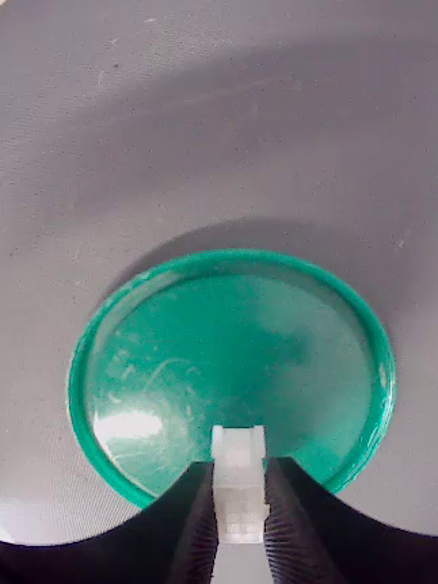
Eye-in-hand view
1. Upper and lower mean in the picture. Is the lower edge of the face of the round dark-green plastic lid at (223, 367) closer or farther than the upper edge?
farther
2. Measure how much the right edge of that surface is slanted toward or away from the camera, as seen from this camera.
away by 6 deg
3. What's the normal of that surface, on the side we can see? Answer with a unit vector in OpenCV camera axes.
(0.08, 0.17, -0.98)
